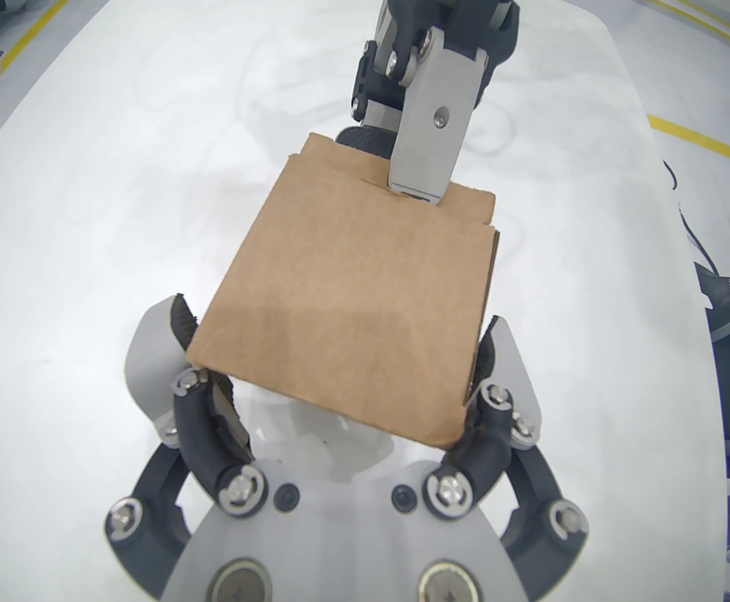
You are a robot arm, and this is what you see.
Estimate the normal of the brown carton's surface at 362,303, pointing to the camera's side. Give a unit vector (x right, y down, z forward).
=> x=0.15, y=-0.30, z=-0.94
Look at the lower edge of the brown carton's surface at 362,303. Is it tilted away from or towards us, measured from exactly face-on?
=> Towards
